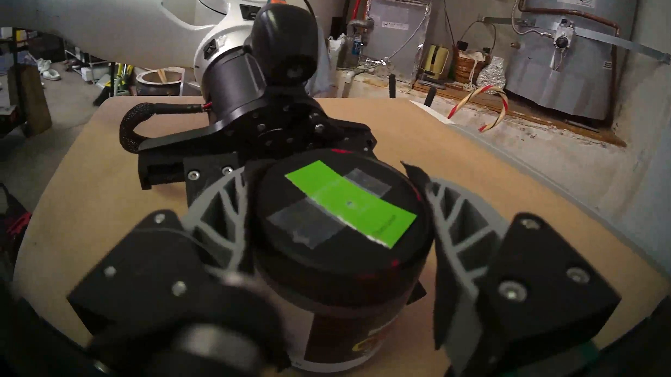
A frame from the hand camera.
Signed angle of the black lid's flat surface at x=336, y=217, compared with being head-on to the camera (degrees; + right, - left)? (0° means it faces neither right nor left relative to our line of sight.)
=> 6
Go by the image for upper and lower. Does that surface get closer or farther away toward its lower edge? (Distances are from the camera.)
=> closer
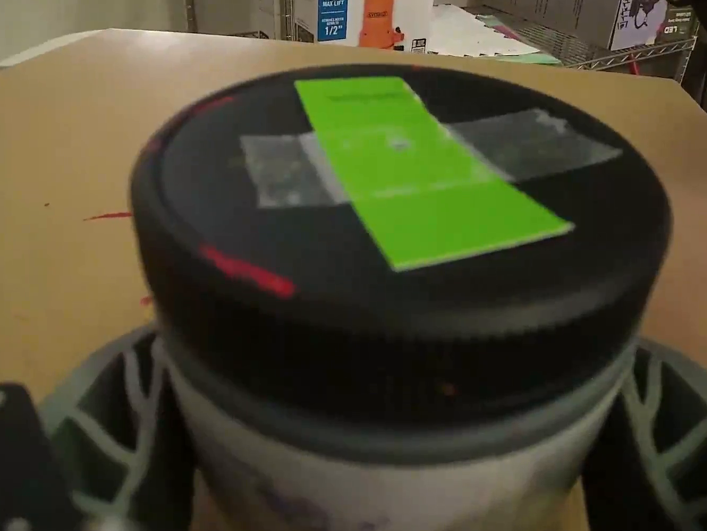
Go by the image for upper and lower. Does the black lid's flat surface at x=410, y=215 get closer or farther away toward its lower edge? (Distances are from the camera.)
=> closer
